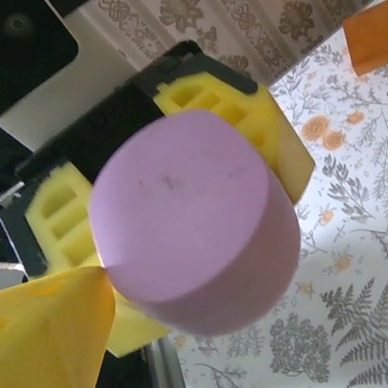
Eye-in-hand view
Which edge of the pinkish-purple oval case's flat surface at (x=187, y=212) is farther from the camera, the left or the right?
left
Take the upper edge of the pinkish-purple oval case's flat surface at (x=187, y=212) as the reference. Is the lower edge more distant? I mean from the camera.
nope
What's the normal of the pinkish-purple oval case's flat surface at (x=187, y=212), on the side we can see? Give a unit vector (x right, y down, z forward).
(-0.52, -0.53, -0.67)
